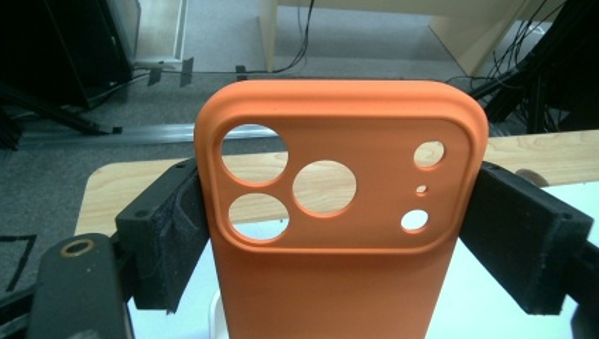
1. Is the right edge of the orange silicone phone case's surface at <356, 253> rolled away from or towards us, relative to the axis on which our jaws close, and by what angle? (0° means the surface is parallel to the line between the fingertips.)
0 degrees
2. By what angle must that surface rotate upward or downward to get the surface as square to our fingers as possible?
Turn it 7 degrees upward
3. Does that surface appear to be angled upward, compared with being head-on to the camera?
Nope
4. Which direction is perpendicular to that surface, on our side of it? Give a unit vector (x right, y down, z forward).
[0.00, 0.41, -0.91]
